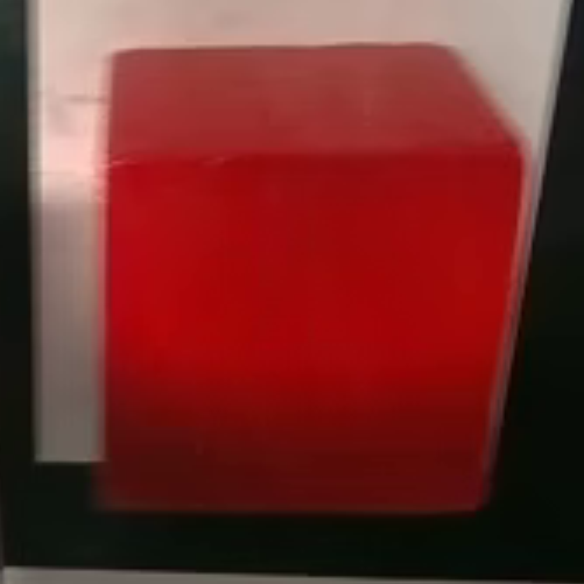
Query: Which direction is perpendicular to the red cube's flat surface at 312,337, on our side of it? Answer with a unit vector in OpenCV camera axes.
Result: [0.11, 0.37, -0.92]
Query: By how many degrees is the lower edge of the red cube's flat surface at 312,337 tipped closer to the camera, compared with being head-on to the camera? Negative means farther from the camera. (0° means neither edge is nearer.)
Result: -24
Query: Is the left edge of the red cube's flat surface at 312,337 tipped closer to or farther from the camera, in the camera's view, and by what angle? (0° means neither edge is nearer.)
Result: Closer by 8°.
